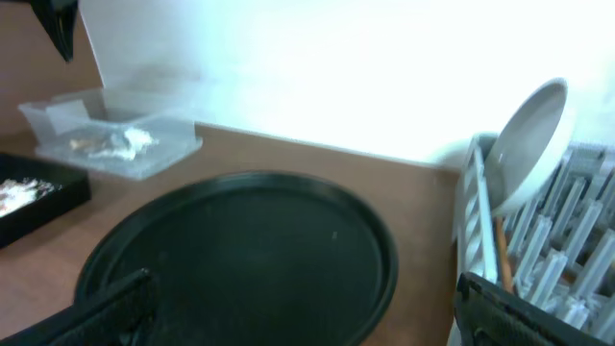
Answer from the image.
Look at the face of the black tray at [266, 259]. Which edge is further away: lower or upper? upper
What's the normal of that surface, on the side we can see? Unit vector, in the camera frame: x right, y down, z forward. [-0.01, -0.88, -0.48]
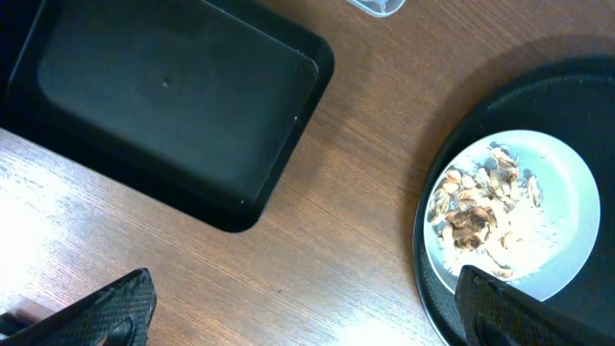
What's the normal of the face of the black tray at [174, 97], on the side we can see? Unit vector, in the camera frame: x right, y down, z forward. [0.07, 0.12, -0.99]
